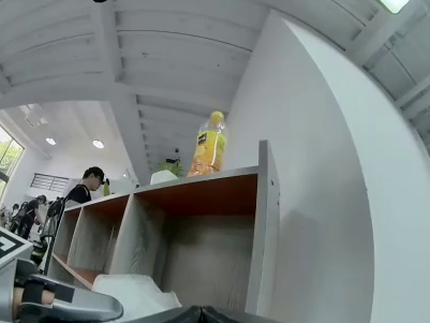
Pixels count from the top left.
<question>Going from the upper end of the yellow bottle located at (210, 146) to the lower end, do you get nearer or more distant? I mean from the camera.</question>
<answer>Nearer.</answer>
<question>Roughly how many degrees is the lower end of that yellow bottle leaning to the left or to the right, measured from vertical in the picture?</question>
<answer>13° left.</answer>
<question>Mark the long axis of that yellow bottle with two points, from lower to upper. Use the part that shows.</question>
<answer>(203, 179) and (218, 112)</answer>
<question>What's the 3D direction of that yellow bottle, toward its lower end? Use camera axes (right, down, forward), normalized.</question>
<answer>x=-0.15, y=0.78, z=-0.61</answer>
